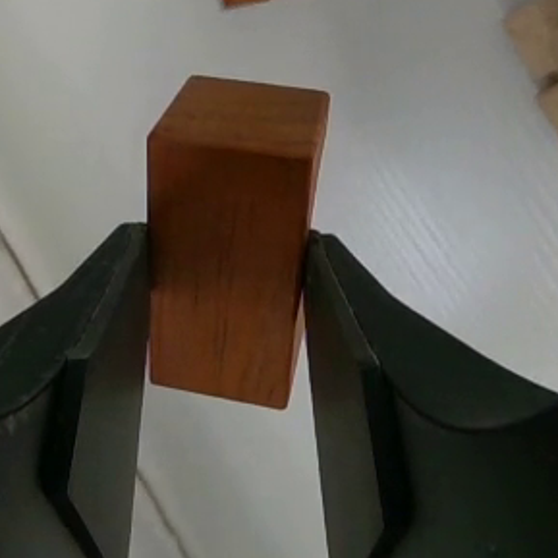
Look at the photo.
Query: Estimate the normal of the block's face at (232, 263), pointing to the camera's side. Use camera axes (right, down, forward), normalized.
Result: (-0.15, 0.61, -0.78)
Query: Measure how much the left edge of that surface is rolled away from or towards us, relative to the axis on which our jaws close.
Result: 12° away
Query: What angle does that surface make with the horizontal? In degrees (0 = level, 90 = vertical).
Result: 20°
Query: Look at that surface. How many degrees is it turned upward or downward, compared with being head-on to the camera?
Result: 38° down
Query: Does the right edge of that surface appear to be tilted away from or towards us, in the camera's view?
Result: towards
